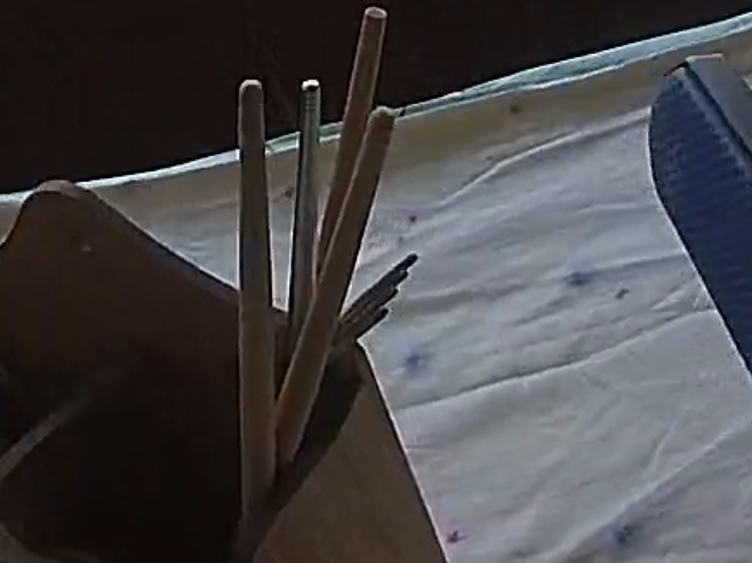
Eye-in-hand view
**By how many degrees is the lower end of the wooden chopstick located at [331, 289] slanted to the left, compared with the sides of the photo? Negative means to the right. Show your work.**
Ends: lower [275, 466]; upper [382, 108]
Result: 17

